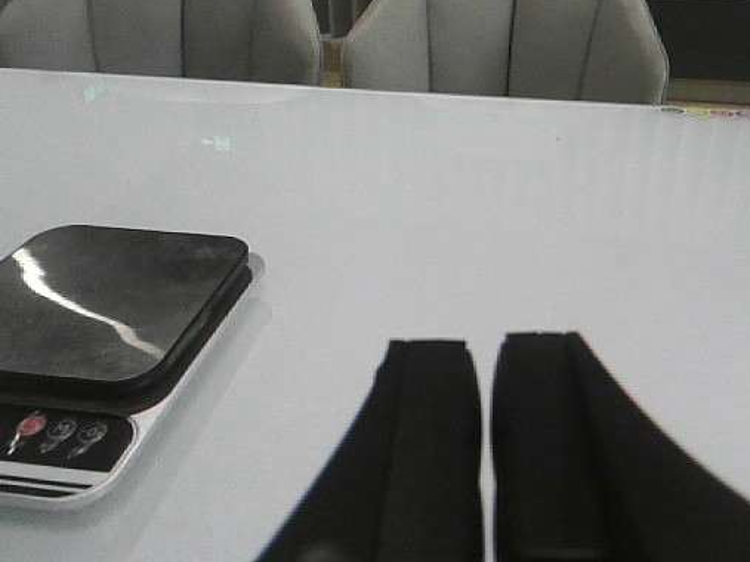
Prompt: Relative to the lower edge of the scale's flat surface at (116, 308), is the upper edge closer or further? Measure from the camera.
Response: Further.

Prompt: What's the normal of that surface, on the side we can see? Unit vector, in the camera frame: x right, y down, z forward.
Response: [-0.03, -0.84, -0.54]

